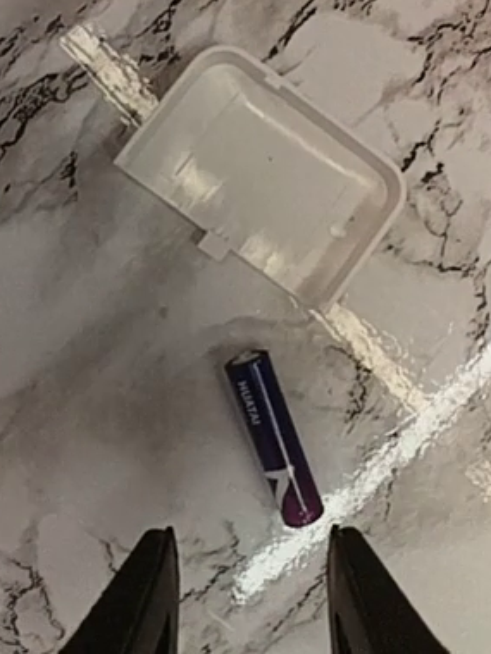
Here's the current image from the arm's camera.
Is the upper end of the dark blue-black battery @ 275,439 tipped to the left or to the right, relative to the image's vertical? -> to the left
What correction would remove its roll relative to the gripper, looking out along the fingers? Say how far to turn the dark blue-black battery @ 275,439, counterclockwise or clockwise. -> turn it 19° clockwise
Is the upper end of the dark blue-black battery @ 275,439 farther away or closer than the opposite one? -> closer
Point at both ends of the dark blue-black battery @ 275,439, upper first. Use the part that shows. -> 244,352 and 306,525
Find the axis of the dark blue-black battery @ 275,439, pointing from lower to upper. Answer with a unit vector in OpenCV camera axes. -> x=-0.32, y=-0.94, z=-0.12
